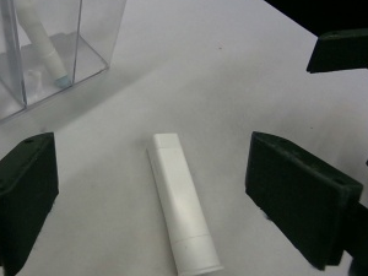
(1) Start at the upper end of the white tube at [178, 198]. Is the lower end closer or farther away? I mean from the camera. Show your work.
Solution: Ends: lower [200, 273]; upper [160, 133]
Axis, upper to lower (right, down, forward): (0.27, 0.83, -0.48)
Result: closer
